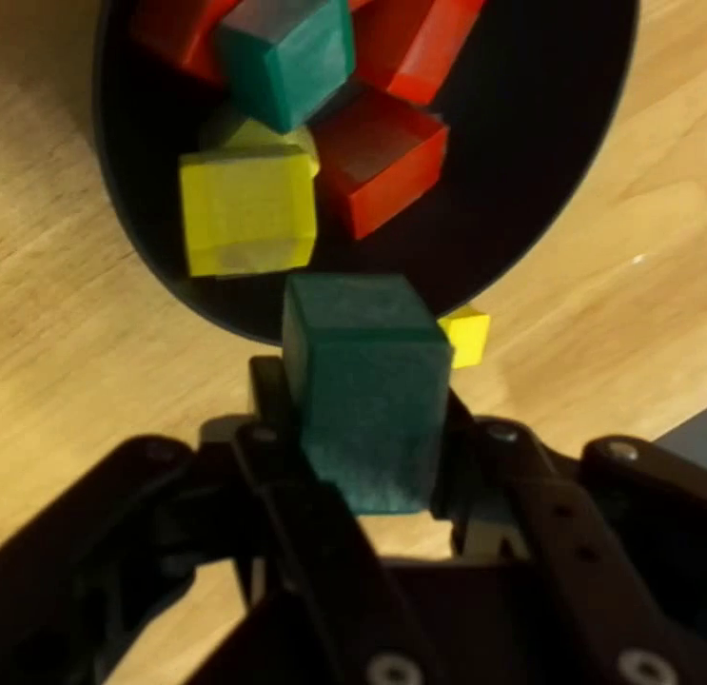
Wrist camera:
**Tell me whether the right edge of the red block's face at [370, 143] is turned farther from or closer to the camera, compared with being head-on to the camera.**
closer to the camera

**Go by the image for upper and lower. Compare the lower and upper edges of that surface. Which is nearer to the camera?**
the lower edge

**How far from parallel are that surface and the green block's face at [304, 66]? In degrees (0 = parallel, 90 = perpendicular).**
78 deg

